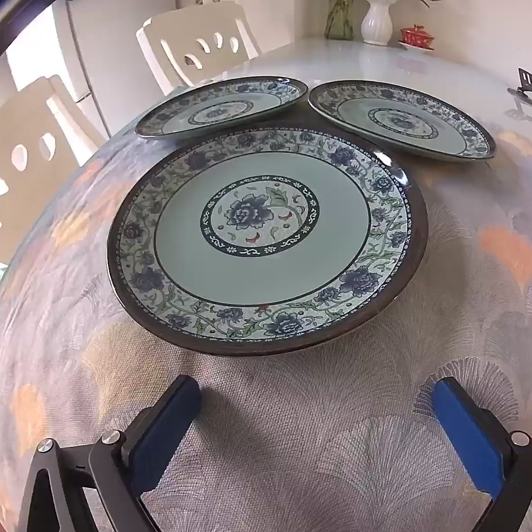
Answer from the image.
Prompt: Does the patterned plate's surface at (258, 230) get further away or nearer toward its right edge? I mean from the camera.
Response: Nearer.

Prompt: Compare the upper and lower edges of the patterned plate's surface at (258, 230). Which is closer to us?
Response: The lower edge.

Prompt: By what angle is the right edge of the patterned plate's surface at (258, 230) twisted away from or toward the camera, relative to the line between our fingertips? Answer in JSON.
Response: {"direction": "none", "degrees": 0}

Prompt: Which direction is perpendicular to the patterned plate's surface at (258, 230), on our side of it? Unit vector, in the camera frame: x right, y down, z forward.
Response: [-0.13, -0.57, -0.81]

